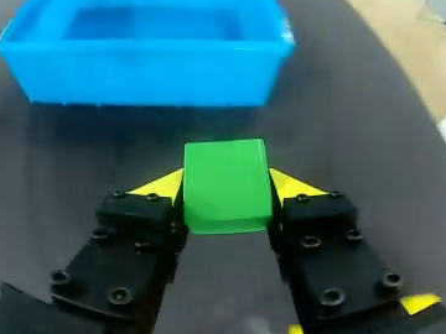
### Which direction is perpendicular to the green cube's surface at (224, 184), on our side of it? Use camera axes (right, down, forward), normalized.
[-0.03, -0.40, -0.92]

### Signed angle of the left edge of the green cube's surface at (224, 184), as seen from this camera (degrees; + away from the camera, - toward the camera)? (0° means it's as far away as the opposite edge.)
1

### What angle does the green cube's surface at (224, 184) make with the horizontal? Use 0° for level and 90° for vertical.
7°

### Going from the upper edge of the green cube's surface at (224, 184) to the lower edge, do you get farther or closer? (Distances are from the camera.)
closer

